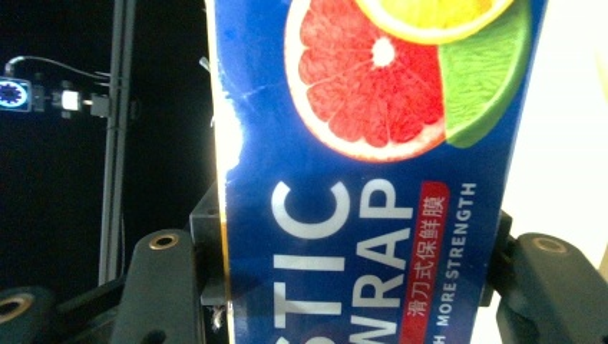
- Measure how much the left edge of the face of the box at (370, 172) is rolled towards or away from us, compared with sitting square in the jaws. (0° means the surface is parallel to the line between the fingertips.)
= 3° away
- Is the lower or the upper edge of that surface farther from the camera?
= Lower
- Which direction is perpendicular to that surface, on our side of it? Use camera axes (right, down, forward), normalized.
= [-0.04, 0.30, -0.95]
